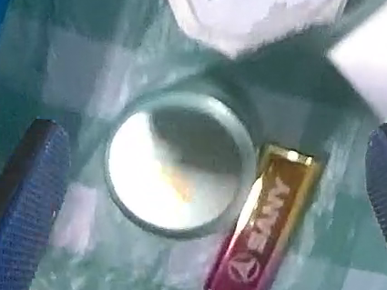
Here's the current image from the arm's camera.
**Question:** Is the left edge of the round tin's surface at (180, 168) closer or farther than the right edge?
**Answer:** farther

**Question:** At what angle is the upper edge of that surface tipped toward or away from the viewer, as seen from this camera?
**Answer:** 14° toward

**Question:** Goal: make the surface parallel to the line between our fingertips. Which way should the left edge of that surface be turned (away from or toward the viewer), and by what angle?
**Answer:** turn it 6° toward the viewer

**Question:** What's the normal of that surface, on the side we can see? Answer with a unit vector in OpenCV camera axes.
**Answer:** [-0.15, 0.19, -0.97]

